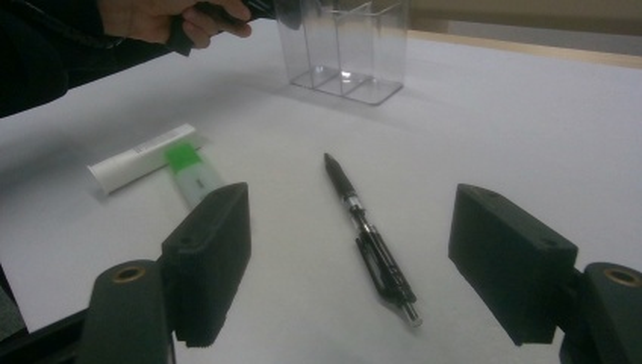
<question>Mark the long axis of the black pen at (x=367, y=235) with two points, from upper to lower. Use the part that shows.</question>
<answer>(x=326, y=153) and (x=413, y=327)</answer>
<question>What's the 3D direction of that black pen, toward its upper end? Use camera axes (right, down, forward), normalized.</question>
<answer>[-0.26, -0.62, 0.74]</answer>
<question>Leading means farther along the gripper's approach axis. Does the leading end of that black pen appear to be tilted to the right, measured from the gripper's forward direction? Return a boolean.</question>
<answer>False</answer>
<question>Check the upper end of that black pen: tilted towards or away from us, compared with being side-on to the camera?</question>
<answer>Away from us.</answer>
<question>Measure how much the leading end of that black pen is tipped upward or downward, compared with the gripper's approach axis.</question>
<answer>22 degrees upward.</answer>
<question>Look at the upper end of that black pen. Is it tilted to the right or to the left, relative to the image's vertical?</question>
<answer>To the left.</answer>
